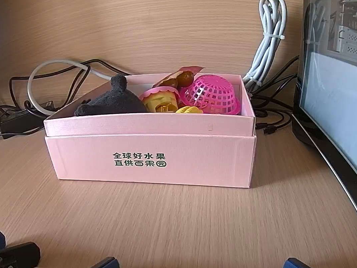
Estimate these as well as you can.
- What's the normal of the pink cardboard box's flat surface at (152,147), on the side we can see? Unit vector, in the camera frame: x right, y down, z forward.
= x=-0.16, y=0.38, z=-0.91
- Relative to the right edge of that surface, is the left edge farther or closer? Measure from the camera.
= Farther
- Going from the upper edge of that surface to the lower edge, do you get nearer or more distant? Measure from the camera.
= More distant
